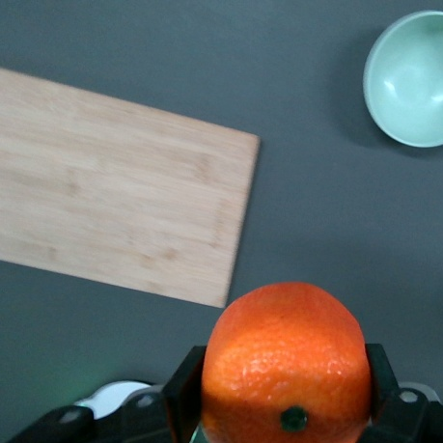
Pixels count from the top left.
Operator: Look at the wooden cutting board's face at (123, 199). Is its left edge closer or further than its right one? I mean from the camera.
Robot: Further
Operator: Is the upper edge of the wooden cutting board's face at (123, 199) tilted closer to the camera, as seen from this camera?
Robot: Yes
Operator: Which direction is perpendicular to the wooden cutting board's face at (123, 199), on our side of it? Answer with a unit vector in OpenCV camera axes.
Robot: [-0.21, 0.28, -0.94]
